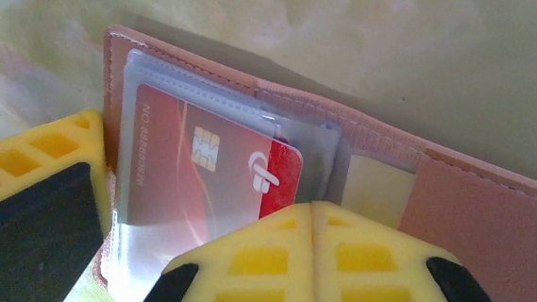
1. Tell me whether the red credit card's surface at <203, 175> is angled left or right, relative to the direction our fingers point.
Left.
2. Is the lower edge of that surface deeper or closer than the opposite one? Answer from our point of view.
Deeper.
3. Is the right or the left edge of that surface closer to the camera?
Right.
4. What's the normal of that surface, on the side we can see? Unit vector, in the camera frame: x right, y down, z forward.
(-0.52, 0.32, -0.79)
